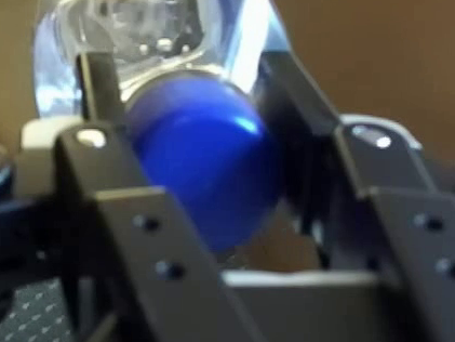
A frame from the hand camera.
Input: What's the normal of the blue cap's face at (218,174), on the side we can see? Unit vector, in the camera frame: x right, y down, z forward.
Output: (0.31, 0.30, -0.90)
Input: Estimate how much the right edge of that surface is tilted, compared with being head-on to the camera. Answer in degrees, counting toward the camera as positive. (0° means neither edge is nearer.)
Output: -18
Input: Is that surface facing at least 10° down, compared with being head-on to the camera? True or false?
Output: true
